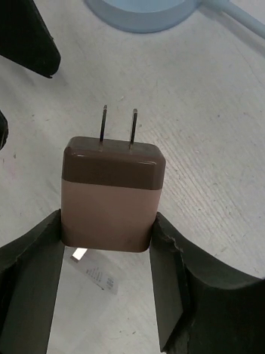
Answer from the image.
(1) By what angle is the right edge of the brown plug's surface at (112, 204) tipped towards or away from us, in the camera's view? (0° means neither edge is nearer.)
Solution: 0°.
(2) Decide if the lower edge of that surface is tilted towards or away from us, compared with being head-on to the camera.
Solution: Away from us.
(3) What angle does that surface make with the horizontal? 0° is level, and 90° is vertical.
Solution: 21°.
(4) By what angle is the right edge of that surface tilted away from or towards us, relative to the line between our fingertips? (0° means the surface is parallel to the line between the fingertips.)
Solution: 1° away from us.
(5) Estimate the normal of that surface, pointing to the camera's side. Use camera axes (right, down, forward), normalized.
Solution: x=0.06, y=0.37, z=-0.93
